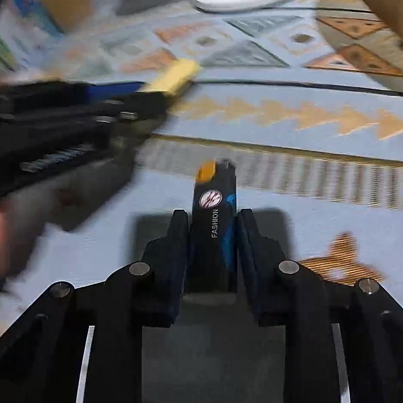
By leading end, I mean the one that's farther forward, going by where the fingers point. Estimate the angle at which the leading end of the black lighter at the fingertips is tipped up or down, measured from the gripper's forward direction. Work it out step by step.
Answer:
Ends: upper 219,159; lower 207,303
Axis, lower to upper (right, down, forward): (0.10, -0.82, 0.56)
Fingers: (0.02, -0.44, 0.90)
Result: 29 degrees up.
